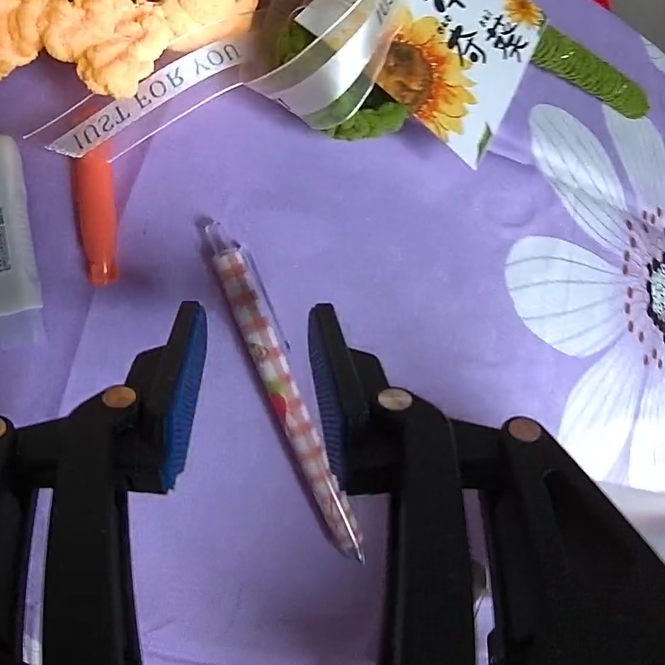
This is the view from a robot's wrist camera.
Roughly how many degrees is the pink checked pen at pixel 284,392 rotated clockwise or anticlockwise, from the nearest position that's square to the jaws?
24° anticlockwise
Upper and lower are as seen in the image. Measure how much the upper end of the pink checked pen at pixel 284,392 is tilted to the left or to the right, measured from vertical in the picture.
22° left
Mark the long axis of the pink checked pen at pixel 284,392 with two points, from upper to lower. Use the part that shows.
216,214 and 357,564
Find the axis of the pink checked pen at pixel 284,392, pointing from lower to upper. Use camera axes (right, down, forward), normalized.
(-0.37, -0.93, -0.07)
